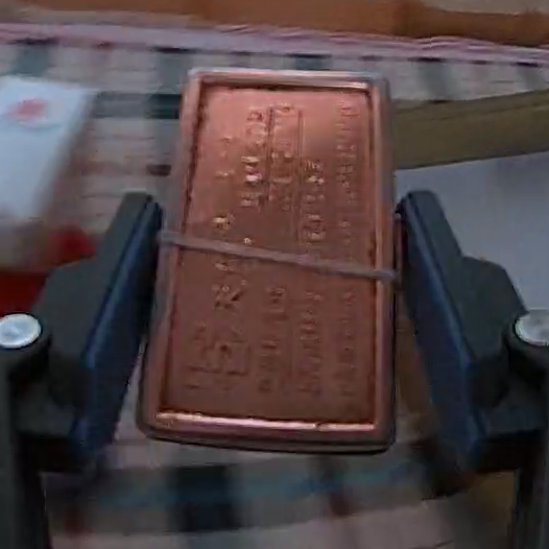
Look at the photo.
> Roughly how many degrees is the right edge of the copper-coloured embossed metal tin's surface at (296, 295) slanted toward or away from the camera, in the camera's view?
0 degrees.
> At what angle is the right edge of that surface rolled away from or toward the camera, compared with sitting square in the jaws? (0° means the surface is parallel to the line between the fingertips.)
2 degrees toward the camera.
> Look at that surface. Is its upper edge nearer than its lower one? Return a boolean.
False
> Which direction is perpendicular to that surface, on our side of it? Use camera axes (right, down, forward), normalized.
(-0.03, -0.31, -0.95)
